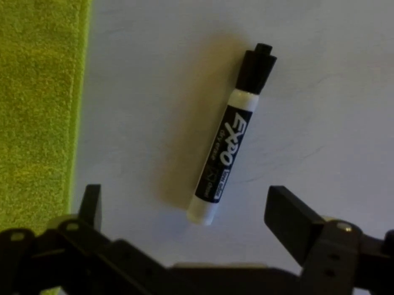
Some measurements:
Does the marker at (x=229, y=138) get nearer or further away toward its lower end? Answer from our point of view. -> Further away
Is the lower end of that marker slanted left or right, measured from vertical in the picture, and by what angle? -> 21 degrees left
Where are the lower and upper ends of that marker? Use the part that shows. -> (x=197, y=223) and (x=264, y=44)
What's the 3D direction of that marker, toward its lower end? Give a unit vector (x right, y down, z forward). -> [-0.31, 0.92, 0.23]
